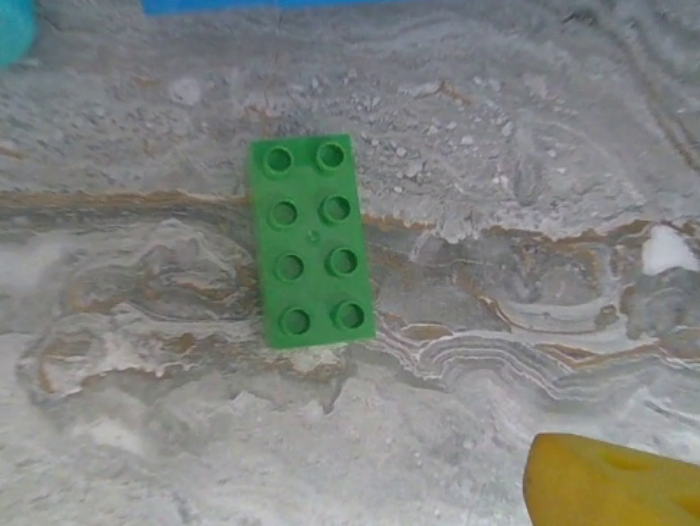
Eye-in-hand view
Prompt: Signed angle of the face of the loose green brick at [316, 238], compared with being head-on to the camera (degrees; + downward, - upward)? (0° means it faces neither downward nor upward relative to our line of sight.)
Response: -9

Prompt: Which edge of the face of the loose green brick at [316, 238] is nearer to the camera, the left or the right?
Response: Left

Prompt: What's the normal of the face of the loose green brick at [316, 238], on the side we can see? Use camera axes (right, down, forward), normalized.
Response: x=0.25, y=-0.10, z=-0.96

